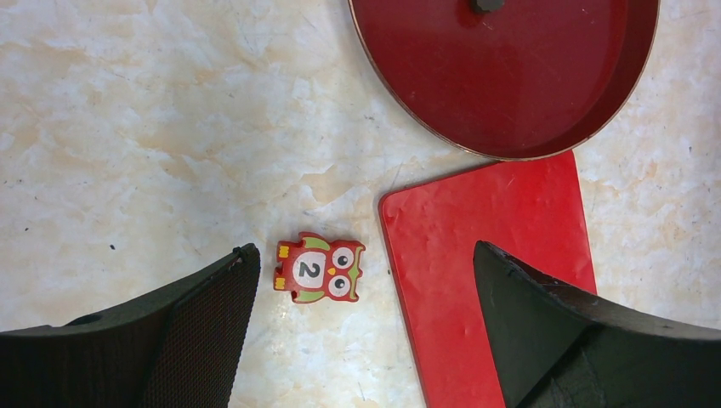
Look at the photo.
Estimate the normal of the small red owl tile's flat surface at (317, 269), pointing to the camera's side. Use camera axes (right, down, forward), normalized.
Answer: x=0.23, y=0.07, z=-0.97
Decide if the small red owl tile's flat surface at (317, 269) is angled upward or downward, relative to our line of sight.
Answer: Down
